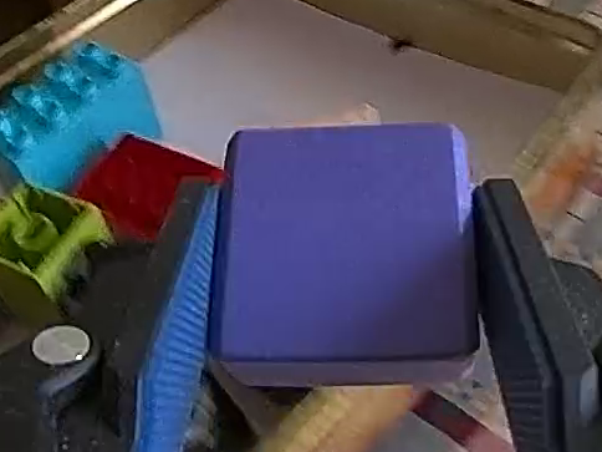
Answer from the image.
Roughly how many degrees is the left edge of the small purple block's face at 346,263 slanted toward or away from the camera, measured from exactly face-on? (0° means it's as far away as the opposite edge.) Away by 3 deg
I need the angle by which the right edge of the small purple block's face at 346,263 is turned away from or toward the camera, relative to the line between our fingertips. Toward by 3 deg
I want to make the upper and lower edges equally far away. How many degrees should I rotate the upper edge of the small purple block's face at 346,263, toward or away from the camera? Turn it toward the camera by 19 deg
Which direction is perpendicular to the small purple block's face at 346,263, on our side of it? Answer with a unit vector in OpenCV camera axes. x=-0.10, y=-0.38, z=-0.92
